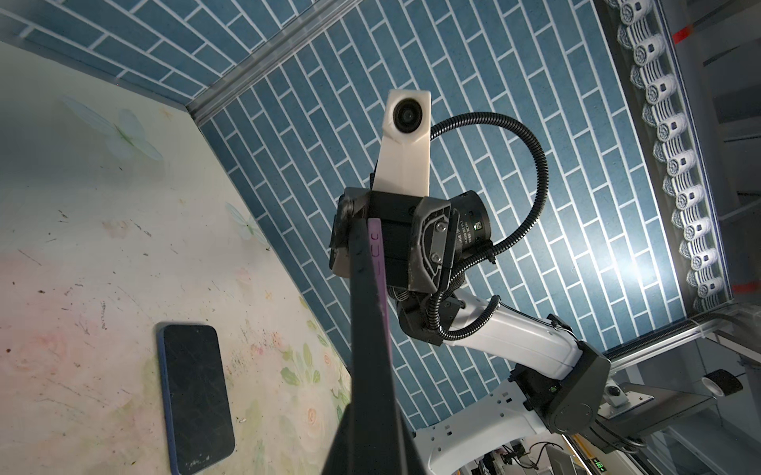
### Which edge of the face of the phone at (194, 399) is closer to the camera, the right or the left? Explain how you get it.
Normal (right, down, forward): x=0.88, y=-0.46, z=-0.11
Result: left

